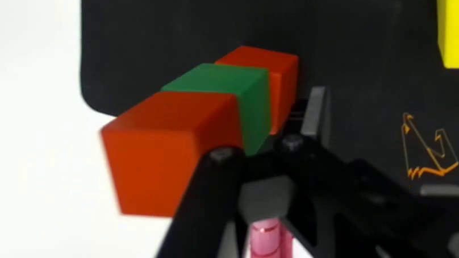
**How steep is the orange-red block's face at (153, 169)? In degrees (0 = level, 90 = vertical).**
1°

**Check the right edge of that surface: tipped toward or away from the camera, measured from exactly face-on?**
toward

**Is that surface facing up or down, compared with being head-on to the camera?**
down

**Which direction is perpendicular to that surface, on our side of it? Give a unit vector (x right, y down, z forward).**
(-0.41, 0.47, -0.78)

